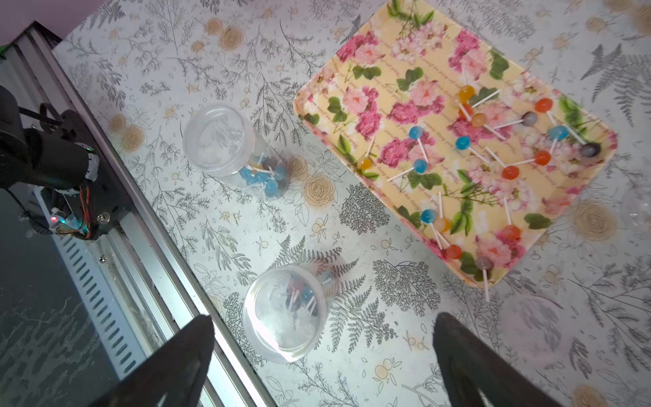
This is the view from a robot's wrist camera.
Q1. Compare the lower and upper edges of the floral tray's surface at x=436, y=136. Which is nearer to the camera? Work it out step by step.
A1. Normal (right, down, forward): [-0.12, -0.18, -0.98]
Result: The lower edge.

